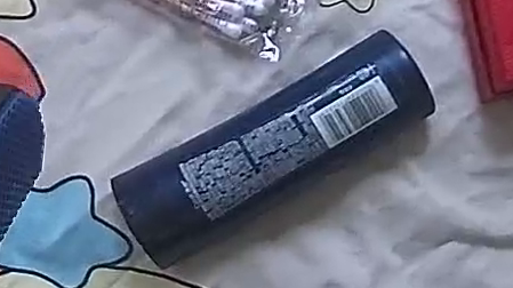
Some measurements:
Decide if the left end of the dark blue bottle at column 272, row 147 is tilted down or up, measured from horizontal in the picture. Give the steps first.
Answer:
Ends: left column 130, row 229; right column 411, row 57
Result: Down
